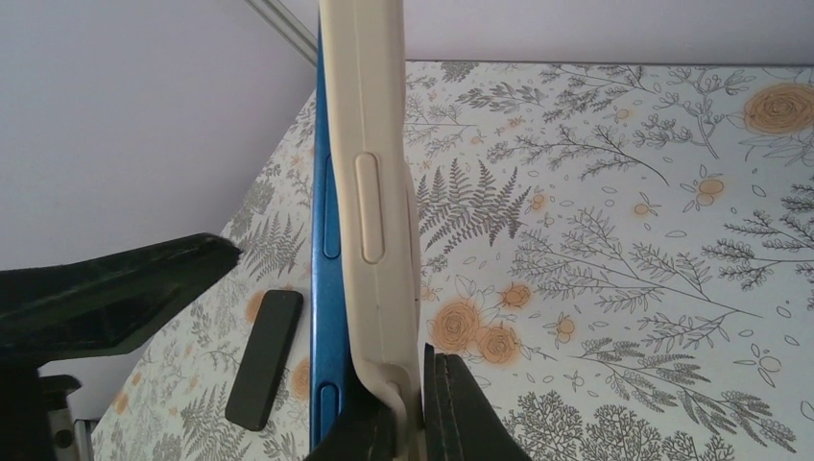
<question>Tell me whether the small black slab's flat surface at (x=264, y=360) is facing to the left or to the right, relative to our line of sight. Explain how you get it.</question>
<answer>Normal (right, down, forward): [-0.58, -0.41, -0.70]
Result: Left.</answer>
